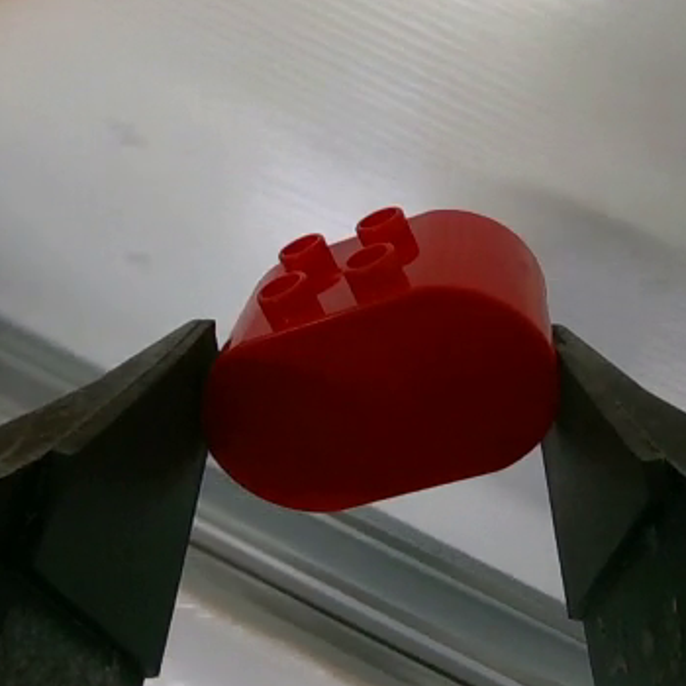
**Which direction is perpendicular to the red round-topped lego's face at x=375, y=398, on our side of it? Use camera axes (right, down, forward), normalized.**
[-0.11, 0.44, -0.89]

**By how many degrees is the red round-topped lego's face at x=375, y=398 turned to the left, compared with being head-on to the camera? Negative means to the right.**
4

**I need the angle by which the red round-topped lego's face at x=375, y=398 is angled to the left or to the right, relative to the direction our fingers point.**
2 deg left

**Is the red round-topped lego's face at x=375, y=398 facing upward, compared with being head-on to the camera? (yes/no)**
No

